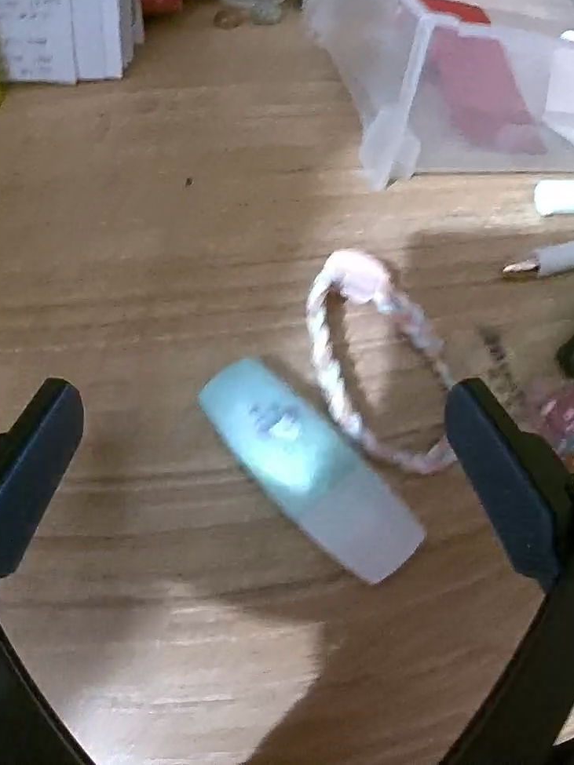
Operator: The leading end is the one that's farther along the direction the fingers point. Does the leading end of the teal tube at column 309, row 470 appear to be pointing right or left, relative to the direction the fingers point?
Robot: Left
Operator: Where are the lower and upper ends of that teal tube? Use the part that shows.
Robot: column 401, row 566 and column 221, row 369
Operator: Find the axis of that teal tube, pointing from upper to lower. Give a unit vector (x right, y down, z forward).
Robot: (0.65, 0.73, -0.22)
